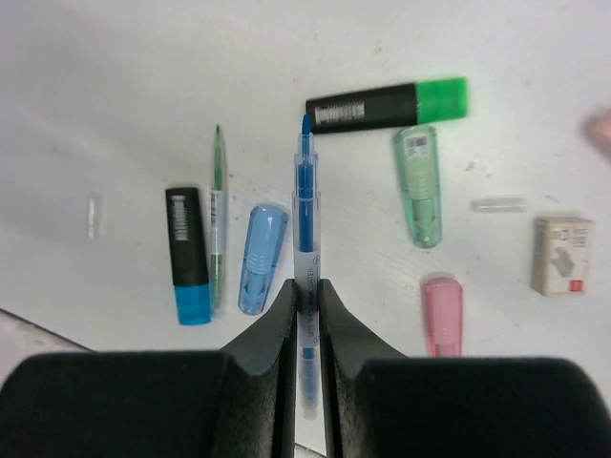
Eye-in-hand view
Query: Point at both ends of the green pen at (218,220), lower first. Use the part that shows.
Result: (218,314) and (219,125)
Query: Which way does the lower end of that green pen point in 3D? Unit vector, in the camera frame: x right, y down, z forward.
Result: x=-0.06, y=0.98, z=0.21
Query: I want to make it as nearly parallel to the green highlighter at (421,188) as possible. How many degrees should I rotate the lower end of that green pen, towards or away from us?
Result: turn it 2° towards us
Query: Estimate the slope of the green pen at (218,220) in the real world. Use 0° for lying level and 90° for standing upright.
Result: 0°
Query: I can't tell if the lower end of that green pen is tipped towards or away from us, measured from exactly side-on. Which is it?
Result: away
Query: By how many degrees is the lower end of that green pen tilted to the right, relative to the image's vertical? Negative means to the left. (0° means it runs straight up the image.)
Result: 0
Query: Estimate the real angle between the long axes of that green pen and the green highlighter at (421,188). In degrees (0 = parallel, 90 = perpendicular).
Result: 14°
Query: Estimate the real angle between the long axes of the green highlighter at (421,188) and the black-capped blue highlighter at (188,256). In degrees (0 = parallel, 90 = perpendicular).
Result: 10°
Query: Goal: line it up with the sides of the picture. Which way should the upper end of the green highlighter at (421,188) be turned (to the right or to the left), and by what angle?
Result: turn it 7° right
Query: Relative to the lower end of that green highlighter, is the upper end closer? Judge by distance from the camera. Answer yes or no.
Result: yes
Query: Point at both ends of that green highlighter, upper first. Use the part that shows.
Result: (413,126) and (427,247)
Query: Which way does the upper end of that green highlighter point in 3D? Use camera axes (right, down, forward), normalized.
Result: x=-0.19, y=-0.95, z=-0.24
